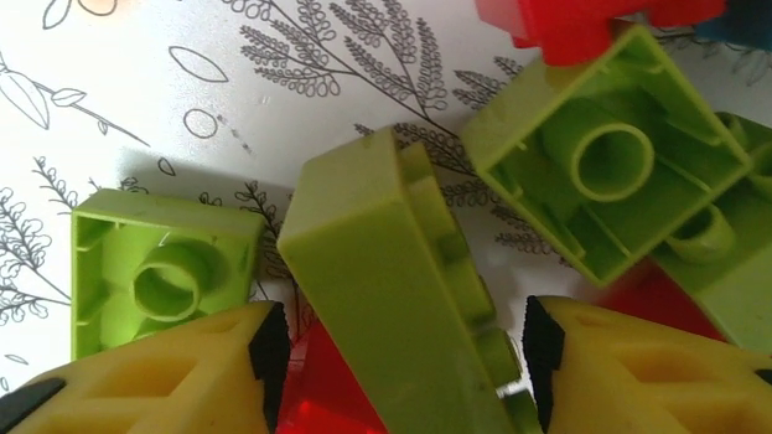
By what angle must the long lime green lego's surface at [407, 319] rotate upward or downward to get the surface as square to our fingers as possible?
turn it 6 deg downward
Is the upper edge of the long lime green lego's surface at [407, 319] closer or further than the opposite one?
closer
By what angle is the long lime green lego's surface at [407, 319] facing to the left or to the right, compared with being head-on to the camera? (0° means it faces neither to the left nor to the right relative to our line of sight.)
0 deg
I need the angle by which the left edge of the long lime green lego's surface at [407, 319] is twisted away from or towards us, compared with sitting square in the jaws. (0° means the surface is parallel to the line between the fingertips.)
1 deg away from us
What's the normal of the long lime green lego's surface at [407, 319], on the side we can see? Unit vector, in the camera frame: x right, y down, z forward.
(-0.04, 0.48, -0.88)
